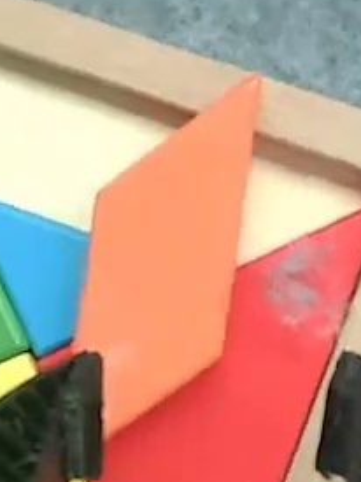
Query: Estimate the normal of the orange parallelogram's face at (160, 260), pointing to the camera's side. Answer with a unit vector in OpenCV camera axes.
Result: [-0.49, -0.19, -0.85]
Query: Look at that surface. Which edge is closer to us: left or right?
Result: The right edge
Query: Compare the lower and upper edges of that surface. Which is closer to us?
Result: The lower edge
